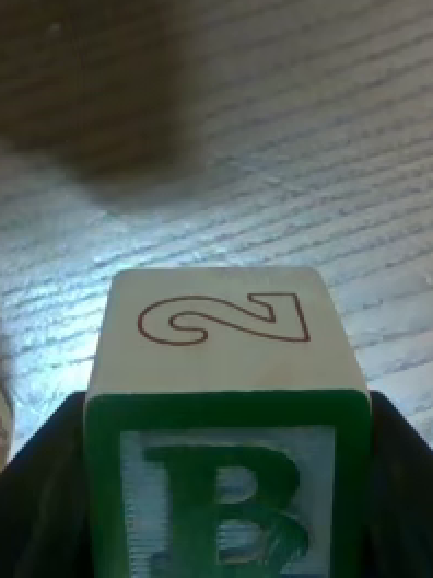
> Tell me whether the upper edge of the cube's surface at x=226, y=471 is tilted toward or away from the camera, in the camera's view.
toward the camera
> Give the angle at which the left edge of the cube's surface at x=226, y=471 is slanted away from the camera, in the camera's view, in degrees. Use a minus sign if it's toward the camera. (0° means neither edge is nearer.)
-4
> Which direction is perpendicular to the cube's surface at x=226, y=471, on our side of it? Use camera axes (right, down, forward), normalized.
[0.05, 0.38, -0.92]
